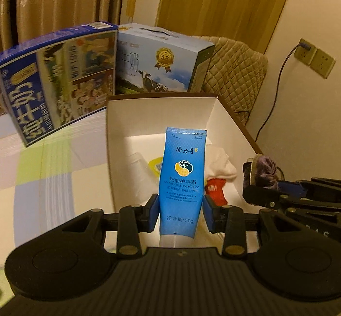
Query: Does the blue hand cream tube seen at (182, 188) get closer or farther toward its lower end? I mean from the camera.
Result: Closer.
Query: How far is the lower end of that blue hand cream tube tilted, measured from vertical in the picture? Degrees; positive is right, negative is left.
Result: -6
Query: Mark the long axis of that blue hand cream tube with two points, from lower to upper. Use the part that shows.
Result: (175, 248) and (188, 128)
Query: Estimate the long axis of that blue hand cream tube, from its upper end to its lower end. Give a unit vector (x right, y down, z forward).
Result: [-0.13, 0.86, -0.49]
